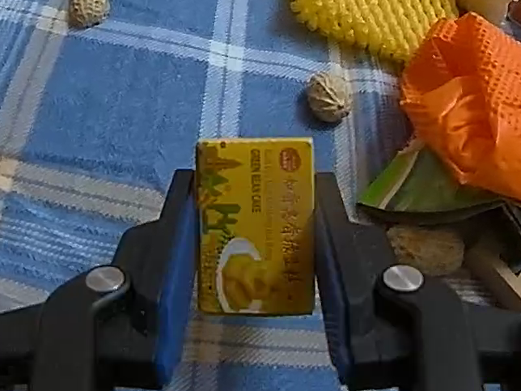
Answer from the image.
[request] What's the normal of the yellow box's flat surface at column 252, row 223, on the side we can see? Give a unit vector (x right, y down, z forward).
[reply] (-0.03, 0.00, -1.00)
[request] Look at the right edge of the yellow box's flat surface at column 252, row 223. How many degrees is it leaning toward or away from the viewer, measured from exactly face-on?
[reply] toward the viewer by 3°
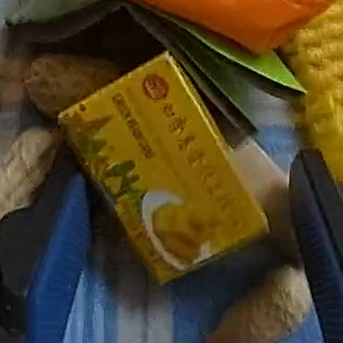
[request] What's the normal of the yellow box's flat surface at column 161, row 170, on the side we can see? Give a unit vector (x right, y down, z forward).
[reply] (-0.09, 0.20, -0.98)
